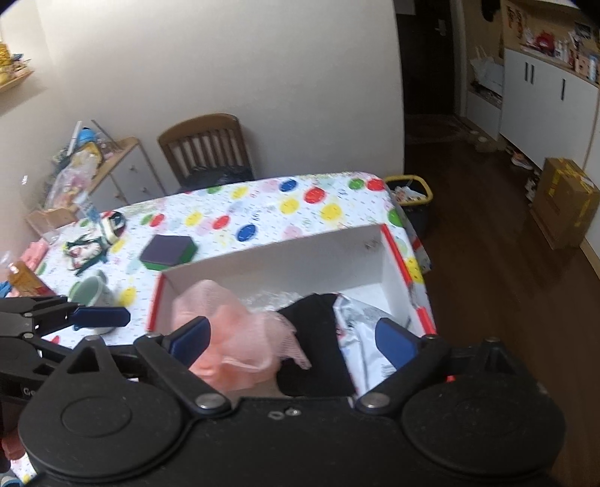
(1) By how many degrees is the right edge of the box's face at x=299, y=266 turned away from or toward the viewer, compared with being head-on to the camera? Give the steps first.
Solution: Normal (right, down, forward): (0.10, 0.63, -0.77)
Result: Away by 8°
